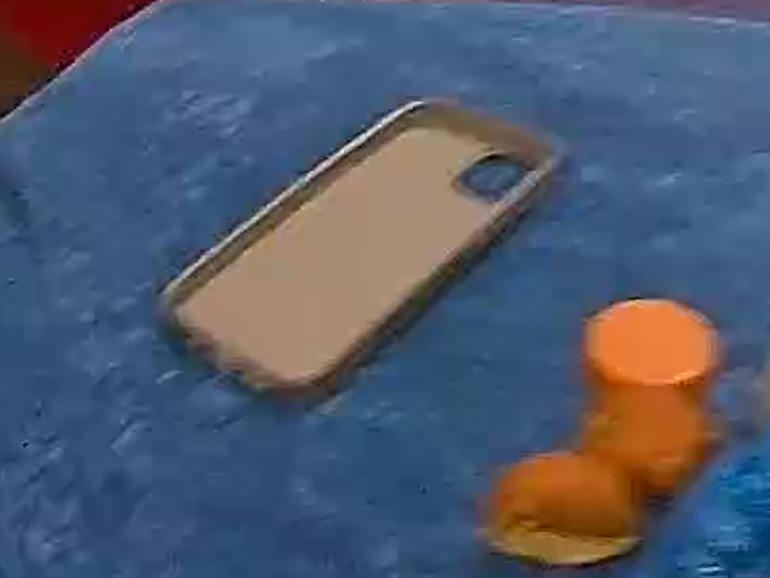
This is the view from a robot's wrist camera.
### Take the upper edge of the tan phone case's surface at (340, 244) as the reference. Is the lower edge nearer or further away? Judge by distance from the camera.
nearer

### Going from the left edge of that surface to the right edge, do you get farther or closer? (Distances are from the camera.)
closer

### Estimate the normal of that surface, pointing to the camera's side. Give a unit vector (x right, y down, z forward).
x=-0.12, y=-0.76, z=-0.63

